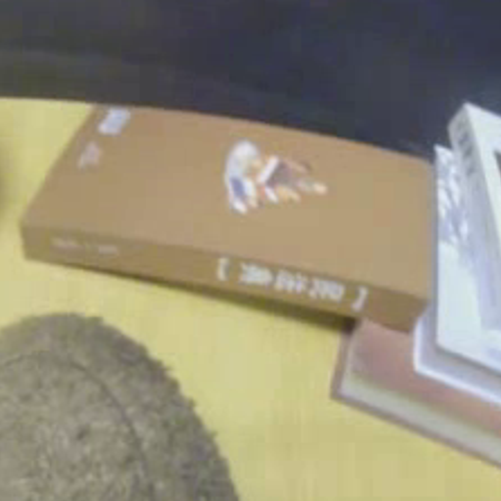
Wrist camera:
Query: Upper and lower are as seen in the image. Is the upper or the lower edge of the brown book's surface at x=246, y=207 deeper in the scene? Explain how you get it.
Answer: Normal (right, down, forward): x=0.14, y=-0.69, z=-0.71
Result: the upper edge
